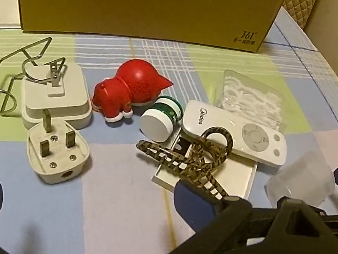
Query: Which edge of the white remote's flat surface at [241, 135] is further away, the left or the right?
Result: right
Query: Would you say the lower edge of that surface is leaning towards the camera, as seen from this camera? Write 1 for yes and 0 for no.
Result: 1
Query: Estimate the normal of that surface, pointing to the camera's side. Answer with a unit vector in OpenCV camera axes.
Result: [0.25, -0.53, -0.81]
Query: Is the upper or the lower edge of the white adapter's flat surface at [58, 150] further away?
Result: upper
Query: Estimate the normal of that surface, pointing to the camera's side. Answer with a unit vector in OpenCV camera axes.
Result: [0.32, -0.58, -0.74]
